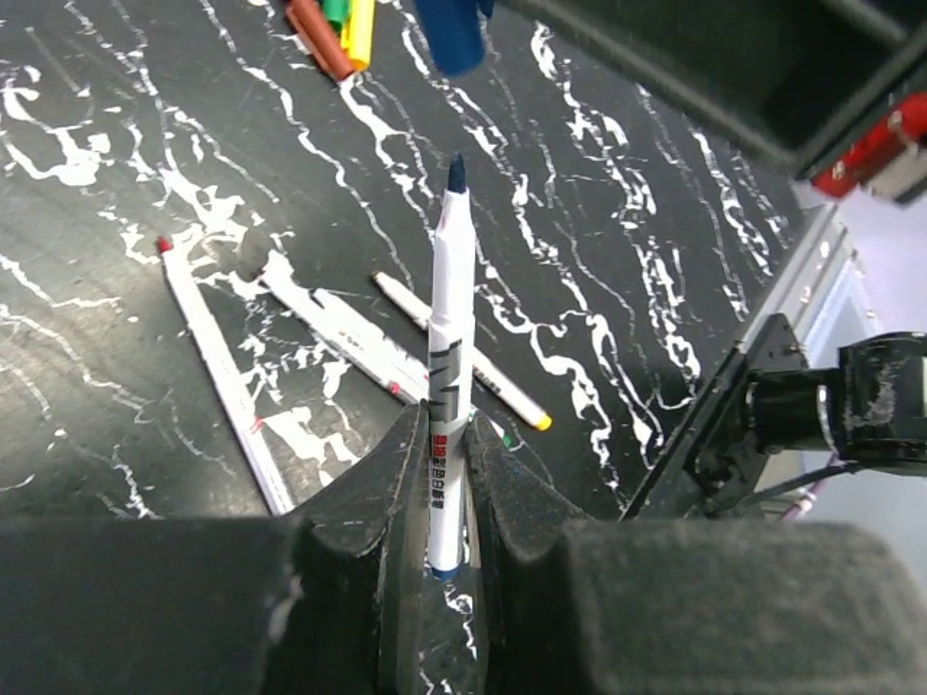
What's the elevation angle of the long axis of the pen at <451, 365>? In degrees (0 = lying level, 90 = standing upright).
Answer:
37 deg
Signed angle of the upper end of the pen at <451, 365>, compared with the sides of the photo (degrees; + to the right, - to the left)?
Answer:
2
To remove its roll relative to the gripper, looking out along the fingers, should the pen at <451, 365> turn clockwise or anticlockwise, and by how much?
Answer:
Turn it 2 deg anticlockwise
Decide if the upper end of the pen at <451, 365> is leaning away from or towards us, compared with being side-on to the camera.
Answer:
Towards
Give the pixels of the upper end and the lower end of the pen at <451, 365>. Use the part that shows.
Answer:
<460, 154> and <441, 579>
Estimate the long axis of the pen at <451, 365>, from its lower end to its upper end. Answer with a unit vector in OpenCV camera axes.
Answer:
x=0.05, y=-0.81, z=-0.58
